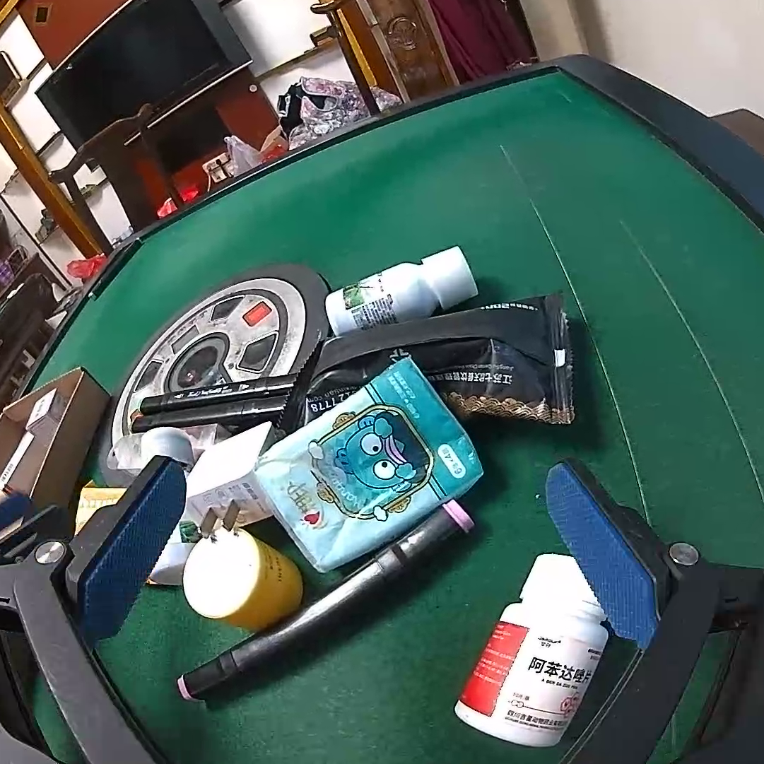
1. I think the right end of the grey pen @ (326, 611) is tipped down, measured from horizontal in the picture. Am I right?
No
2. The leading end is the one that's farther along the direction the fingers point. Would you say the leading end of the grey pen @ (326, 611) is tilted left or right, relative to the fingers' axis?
Right
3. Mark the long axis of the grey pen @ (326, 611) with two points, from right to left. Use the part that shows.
(463, 508) and (179, 693)
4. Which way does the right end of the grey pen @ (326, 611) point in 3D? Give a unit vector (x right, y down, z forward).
[0.77, -0.63, 0.08]
